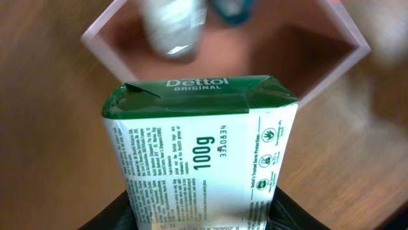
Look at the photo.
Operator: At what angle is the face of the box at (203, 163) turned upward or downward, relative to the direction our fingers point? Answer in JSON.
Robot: {"direction": "down", "degrees": 2}
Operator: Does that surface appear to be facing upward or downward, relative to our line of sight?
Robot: down
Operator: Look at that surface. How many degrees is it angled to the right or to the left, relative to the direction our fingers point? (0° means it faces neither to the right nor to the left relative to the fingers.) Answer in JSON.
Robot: {"direction": "right", "degrees": 4}
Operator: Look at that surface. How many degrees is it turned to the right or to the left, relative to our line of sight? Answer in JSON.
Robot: {"direction": "right", "degrees": 4}
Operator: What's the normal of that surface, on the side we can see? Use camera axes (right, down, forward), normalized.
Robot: x=0.06, y=0.47, z=-0.88
